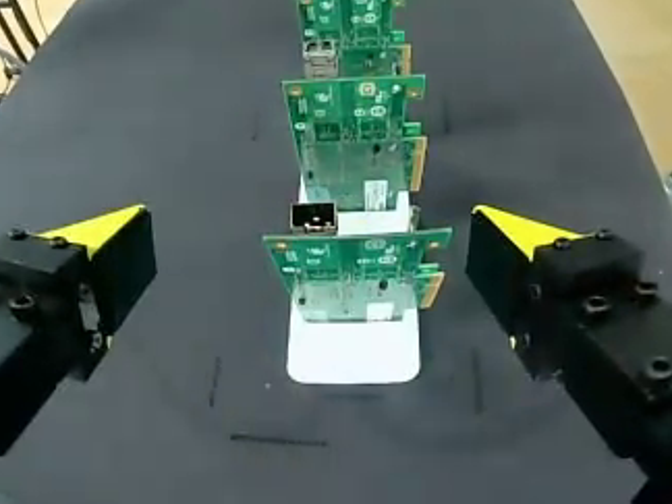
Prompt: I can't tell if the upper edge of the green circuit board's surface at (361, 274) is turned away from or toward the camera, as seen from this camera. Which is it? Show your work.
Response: Normal (right, down, forward): x=-0.03, y=0.92, z=-0.40
Result: toward the camera

